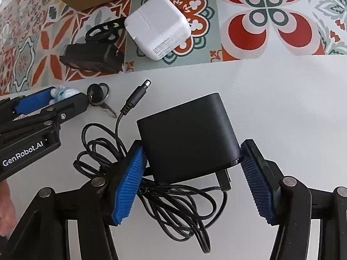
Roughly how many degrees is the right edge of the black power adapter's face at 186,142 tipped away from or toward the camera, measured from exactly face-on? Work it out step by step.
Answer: Normal (right, down, forward): [-0.22, -0.07, -0.97]
Result: 9 deg toward
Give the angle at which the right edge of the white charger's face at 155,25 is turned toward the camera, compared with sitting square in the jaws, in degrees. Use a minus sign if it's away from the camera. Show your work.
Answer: Normal (right, down, forward): [-0.27, 0.04, -0.96]
Line between the fingertips: [1.00, 0.01, -0.10]
Result: 10
